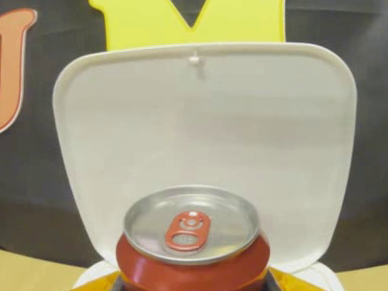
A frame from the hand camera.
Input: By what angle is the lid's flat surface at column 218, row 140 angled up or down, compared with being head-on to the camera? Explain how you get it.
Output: Normal (right, down, forward): (-0.06, 0.31, -0.95)
Result: 17° down.
